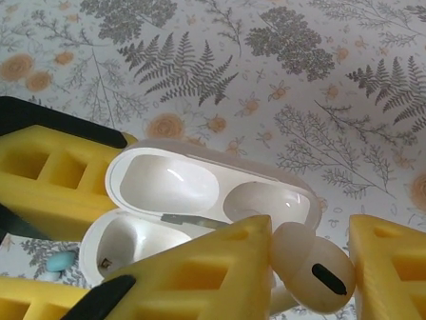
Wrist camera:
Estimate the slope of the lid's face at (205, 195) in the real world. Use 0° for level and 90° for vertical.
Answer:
49°
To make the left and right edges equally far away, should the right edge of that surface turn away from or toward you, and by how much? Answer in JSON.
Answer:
{"turn": "away", "degrees": 6}
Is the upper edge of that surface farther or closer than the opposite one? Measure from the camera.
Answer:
closer
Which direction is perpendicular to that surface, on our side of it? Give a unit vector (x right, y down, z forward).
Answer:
[-0.08, 0.45, -0.89]
